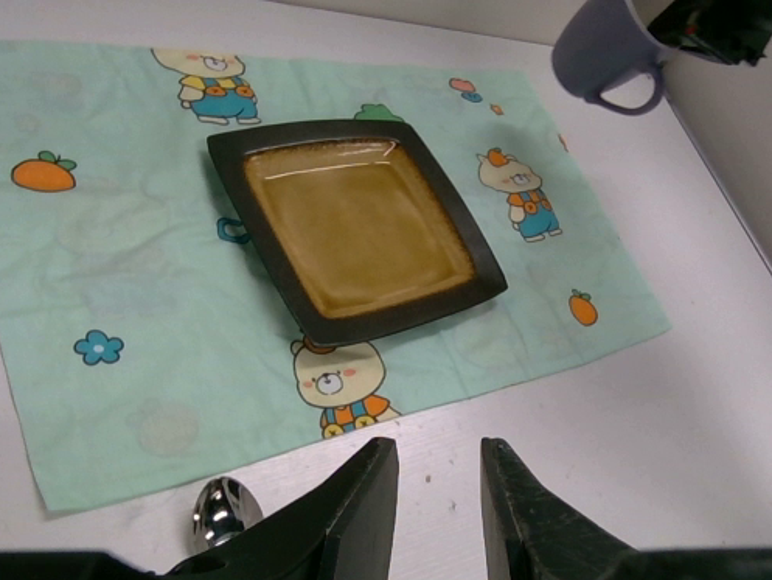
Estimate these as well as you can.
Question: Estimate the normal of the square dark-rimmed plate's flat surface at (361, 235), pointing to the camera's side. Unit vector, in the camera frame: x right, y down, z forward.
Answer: (0.33, -0.53, -0.78)

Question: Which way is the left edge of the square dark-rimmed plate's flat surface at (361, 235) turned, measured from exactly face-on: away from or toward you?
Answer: Toward.

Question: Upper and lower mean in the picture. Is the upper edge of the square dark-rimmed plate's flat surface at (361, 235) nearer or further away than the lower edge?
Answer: Further away.

